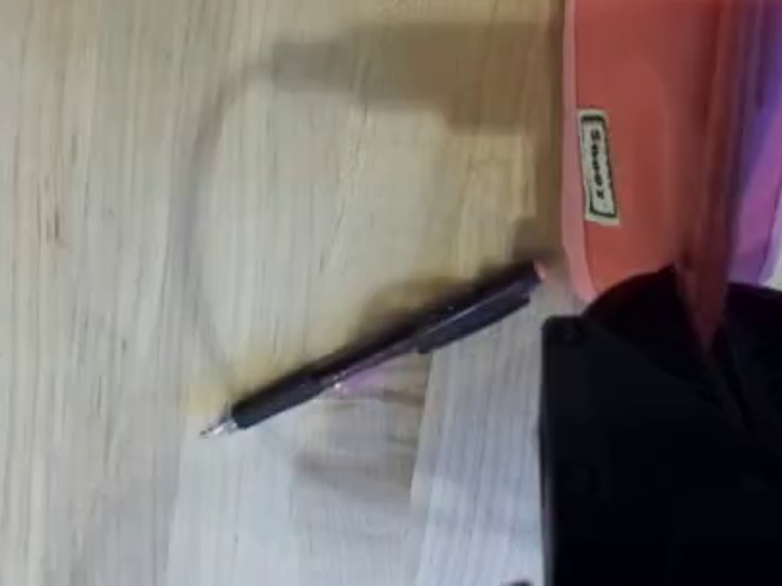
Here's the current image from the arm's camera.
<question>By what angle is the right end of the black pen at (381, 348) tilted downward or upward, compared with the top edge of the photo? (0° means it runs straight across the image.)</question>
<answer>up by 24 degrees</answer>
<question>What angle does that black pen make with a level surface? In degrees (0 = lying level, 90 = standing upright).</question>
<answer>1 degree</answer>
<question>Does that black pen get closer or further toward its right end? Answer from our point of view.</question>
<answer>closer</answer>
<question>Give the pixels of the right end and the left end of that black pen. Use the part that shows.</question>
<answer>(542, 276) and (200, 430)</answer>
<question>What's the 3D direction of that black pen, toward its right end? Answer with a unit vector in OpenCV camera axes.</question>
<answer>[0.88, -0.40, -0.24]</answer>
